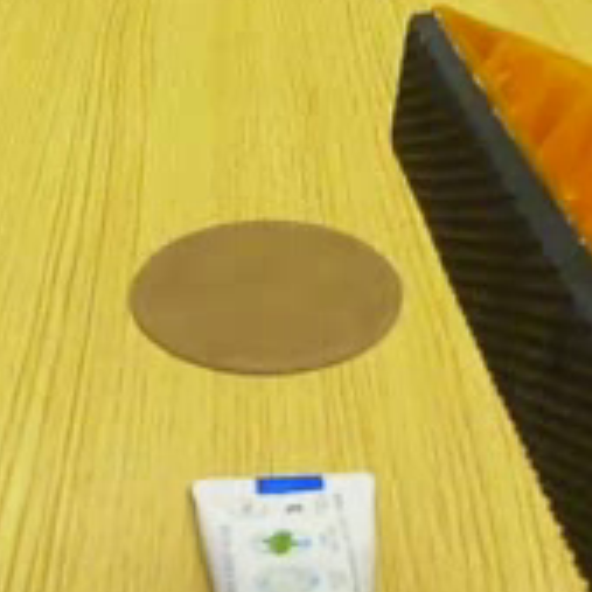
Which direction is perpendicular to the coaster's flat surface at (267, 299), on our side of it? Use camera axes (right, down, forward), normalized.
x=0.08, y=-0.65, z=-0.76
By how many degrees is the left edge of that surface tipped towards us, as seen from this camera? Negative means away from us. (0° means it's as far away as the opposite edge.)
5
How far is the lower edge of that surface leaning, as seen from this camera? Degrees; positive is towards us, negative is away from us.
40
